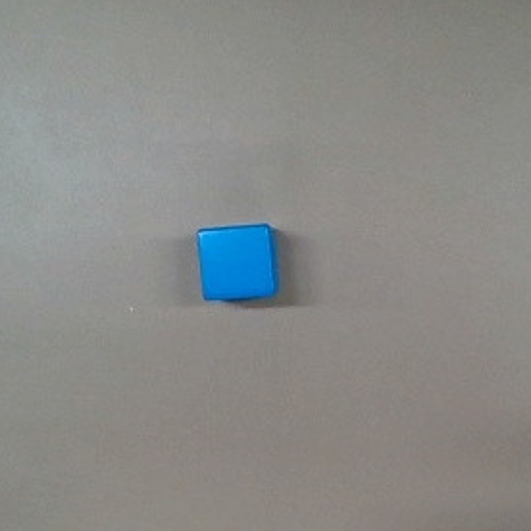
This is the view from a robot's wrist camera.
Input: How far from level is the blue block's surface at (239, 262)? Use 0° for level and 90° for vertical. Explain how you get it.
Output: Normal (right, down, forward): x=-0.05, y=0.00, z=-1.00
Up: x=-0.09, y=0.02, z=-1.00
Result: 2°
